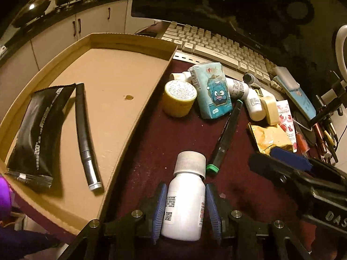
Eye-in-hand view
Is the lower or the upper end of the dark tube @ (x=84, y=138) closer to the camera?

lower

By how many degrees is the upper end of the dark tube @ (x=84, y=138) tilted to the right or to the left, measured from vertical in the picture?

left by 9 degrees

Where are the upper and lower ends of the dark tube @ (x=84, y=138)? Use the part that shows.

(x=79, y=83) and (x=97, y=191)

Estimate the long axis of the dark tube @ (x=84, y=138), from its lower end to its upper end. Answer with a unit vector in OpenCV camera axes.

(-0.42, -0.81, 0.40)

